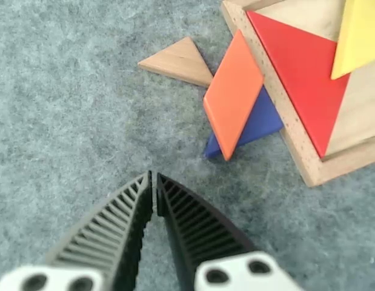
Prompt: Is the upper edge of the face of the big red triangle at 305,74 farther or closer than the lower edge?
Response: farther

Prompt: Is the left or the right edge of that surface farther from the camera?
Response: right

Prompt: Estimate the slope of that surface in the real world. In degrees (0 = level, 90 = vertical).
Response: 4°

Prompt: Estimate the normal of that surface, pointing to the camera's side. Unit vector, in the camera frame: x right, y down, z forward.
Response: (0.13, -0.20, -0.97)

